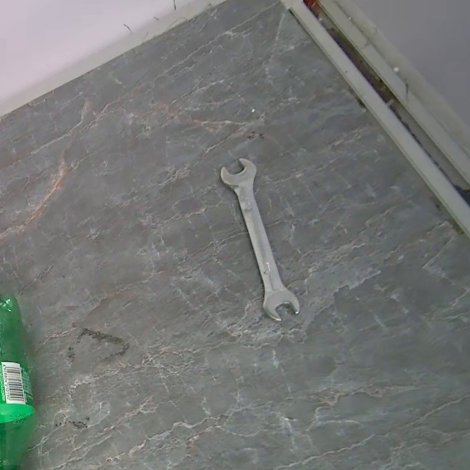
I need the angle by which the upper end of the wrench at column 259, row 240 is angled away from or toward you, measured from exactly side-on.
30 deg away from me
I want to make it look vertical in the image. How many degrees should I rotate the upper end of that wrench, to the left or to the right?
Turn it 17 deg to the right
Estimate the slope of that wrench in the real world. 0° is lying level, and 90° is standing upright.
1 deg
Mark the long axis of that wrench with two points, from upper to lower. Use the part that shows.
column 235, row 161 and column 284, row 320
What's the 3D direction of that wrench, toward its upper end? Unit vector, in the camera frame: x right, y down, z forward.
[-0.26, -0.82, 0.51]
